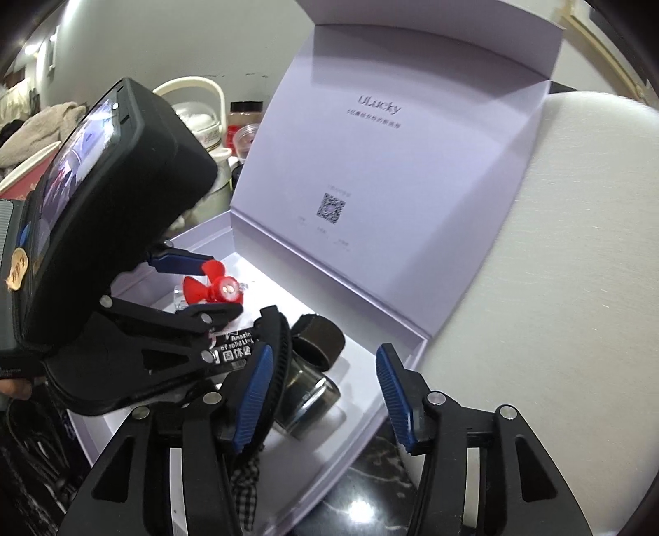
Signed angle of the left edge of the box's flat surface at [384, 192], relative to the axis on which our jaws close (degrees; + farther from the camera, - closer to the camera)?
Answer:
30
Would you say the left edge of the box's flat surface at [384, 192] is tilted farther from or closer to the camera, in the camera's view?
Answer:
Farther
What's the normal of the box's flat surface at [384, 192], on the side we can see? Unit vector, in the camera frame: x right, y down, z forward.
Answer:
x=-0.48, y=0.12, z=-0.87
